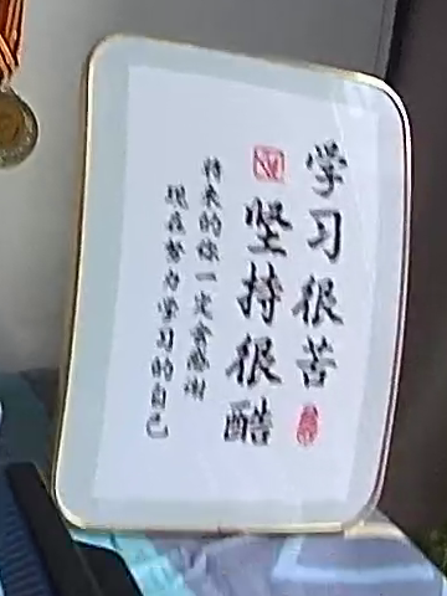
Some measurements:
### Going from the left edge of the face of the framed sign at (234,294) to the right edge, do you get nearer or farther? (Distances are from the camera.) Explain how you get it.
Normal (right, down, forward): [0.42, 0.01, -0.91]
Result: Farther.

